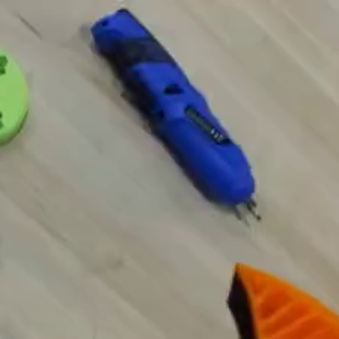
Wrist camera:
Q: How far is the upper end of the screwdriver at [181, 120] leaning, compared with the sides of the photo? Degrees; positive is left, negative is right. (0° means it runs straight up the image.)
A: 36
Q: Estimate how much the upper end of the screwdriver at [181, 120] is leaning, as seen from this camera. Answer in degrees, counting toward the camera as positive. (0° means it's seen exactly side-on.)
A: -6
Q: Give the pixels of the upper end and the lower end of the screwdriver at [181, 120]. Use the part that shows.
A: [105, 14] and [255, 221]
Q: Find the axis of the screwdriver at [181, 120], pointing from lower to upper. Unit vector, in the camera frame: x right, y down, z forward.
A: x=-0.59, y=-0.80, z=0.05
